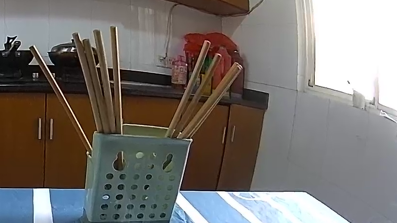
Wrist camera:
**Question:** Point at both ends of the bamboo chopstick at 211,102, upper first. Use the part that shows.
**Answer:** 239,64 and 181,140

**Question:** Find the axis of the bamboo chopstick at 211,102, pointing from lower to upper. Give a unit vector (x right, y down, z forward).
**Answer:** x=0.63, y=-0.76, z=-0.17

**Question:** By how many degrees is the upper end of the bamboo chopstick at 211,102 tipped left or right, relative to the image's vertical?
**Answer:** 37 degrees right

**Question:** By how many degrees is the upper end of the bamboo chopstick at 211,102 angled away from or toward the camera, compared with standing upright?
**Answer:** 5 degrees toward the camera

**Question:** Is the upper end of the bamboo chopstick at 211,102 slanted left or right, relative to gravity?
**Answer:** right

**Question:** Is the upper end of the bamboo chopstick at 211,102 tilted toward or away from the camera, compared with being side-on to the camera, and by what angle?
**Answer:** 7 degrees toward the camera

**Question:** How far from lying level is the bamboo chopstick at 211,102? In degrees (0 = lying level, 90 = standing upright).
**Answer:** 60 degrees

